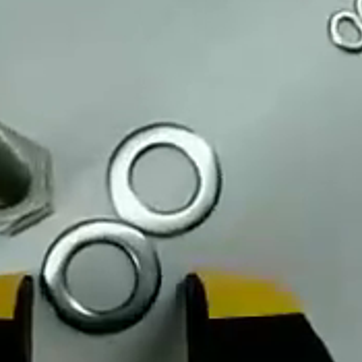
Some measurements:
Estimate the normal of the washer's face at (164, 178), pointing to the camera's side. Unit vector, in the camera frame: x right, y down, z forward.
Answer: (0.15, -0.18, -0.97)
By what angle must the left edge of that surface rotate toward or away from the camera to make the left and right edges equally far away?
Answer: turn it 6 degrees away from the camera
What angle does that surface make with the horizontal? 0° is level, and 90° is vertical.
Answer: 0 degrees
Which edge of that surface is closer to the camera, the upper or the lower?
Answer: lower
